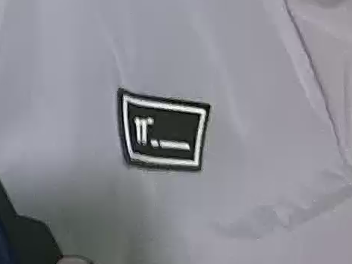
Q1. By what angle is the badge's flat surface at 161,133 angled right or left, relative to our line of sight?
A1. 35 degrees right

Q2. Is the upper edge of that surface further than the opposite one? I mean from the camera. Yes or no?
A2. yes

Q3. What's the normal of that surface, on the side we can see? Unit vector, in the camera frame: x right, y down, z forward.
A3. [0.59, -0.24, -0.77]

